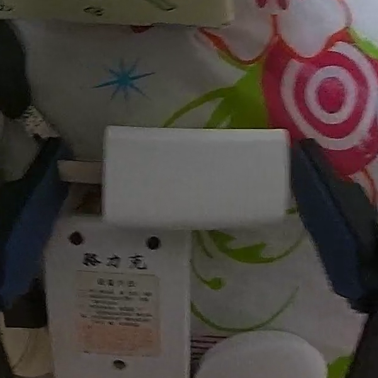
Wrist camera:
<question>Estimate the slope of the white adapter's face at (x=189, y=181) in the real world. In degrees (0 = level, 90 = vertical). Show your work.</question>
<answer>Normal (right, down, forward): [0.01, 0.11, -0.99]
Up: [0.03, 0.11, -0.99]
Result: 1°.</answer>
